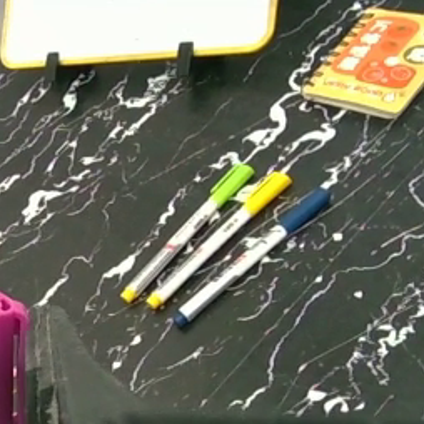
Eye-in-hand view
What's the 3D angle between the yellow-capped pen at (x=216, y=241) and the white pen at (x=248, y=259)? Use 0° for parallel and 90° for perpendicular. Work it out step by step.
Ends: right (x=284, y=173); left (x=150, y=306)
Axis, left to right (right, down, forward): (0.66, -0.66, 0.35)
Other ends: right (x=328, y=191); left (x=173, y=324)
Other axis, left to right: (0.72, -0.62, 0.32)
Result: 4°
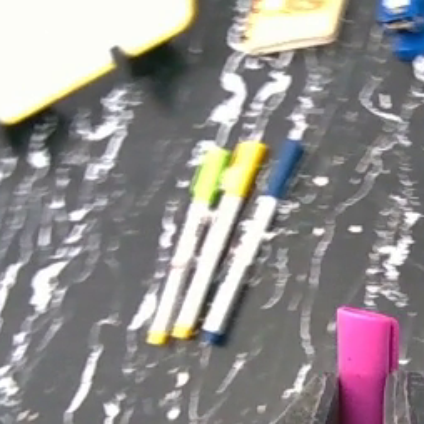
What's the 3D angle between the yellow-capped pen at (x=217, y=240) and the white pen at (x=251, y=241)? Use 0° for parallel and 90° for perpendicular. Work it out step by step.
Ends: upper (x=254, y=140); lower (x=180, y=339)
Axis, lower to upper (right, down, forward): (0.35, -0.90, 0.27)
Other ends: upper (x=296, y=140); lower (x=207, y=341)
Other axis, lower to upper: (0.41, -0.89, 0.18)
Result: 7°
